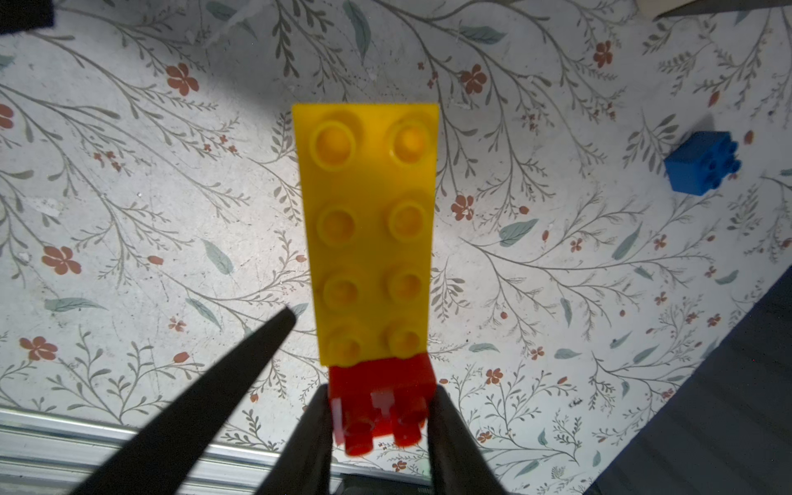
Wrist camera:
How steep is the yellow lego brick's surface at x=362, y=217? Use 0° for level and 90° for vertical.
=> 6°
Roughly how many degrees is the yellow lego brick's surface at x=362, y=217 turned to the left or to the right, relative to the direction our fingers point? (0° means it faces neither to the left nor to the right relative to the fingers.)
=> 17° right
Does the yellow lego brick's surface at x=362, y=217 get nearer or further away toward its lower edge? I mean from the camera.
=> Further away
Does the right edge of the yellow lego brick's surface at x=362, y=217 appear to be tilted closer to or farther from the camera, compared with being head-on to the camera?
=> Farther
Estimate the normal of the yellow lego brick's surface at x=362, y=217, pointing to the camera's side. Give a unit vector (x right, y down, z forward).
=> x=0.32, y=0.34, z=-0.88
